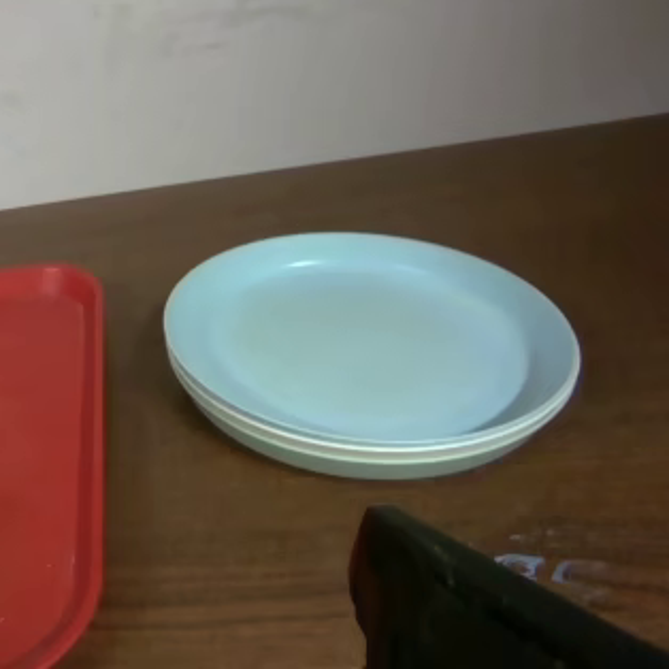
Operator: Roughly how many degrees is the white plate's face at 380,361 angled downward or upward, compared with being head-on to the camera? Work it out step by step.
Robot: Normal (right, down, forward): x=0.06, y=-0.79, z=-0.61
Result: 51° up
